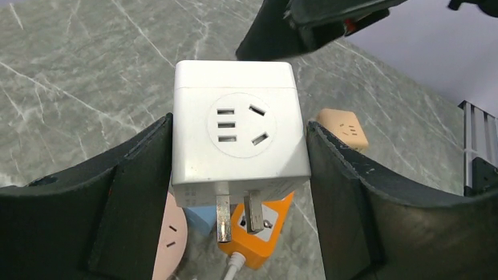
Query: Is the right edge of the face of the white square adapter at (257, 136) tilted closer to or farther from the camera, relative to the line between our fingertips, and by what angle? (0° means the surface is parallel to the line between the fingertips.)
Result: farther from the camera by 11°
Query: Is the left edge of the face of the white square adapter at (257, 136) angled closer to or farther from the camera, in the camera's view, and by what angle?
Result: closer to the camera by 12°
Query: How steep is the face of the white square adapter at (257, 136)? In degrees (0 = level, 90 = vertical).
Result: 21°
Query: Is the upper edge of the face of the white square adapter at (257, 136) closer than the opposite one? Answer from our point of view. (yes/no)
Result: no
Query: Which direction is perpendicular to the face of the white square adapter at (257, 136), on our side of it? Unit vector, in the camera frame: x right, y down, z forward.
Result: [0.17, -0.32, -0.93]
